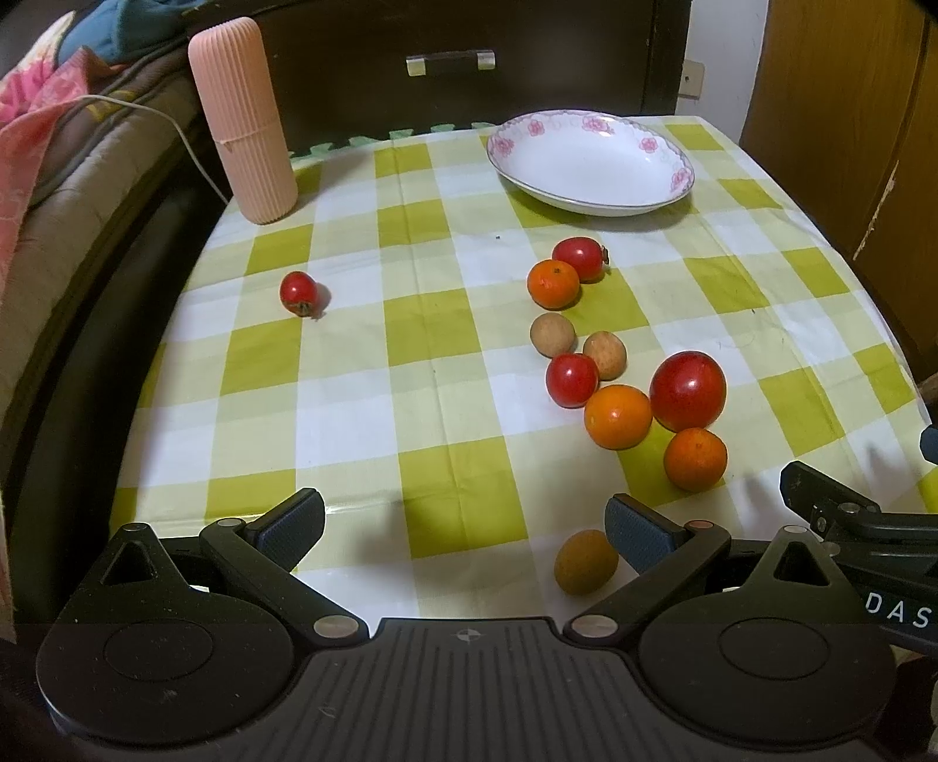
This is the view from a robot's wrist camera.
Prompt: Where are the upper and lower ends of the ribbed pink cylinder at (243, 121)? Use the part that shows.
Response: (224, 22) and (270, 221)

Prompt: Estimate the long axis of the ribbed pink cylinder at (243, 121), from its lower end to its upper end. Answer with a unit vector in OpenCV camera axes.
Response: x=0.05, y=-0.57, z=-0.82

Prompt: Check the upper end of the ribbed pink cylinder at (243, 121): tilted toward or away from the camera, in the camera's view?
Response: toward

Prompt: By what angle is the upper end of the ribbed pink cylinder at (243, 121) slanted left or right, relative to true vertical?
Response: 5° right

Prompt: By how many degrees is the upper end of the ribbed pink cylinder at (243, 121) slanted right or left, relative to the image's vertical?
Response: 13° left

